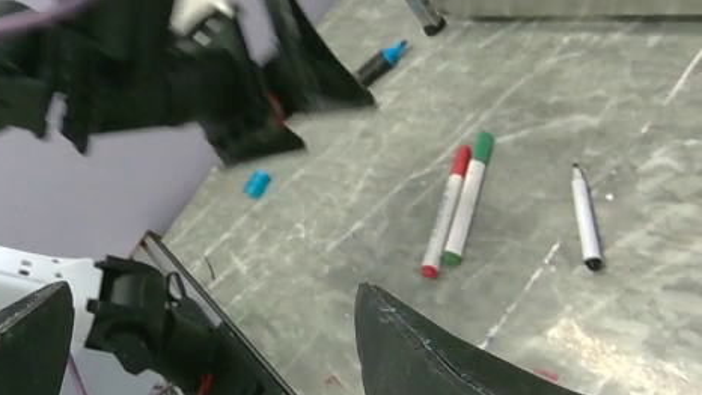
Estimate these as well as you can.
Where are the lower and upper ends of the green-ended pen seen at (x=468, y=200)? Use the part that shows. (x=449, y=266) and (x=487, y=131)
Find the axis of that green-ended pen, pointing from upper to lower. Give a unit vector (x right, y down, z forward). x=-0.30, y=0.85, z=-0.43
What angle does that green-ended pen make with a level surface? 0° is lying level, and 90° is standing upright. 0 degrees.
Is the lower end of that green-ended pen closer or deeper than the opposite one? Closer.
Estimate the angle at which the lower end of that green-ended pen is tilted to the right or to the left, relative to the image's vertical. Left by 16 degrees.
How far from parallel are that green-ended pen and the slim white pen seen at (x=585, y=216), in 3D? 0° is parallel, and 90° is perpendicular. 18 degrees.
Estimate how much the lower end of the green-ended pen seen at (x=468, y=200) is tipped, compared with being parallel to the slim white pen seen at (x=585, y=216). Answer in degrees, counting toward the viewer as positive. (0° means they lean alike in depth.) -11
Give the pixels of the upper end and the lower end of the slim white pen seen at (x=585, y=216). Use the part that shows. (x=575, y=163) and (x=595, y=270)
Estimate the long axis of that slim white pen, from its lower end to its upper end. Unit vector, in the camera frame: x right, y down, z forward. x=0.07, y=-0.77, z=0.63
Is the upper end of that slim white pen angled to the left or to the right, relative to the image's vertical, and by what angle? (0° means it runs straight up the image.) Left by 10 degrees.
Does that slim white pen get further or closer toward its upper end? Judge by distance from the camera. Further.
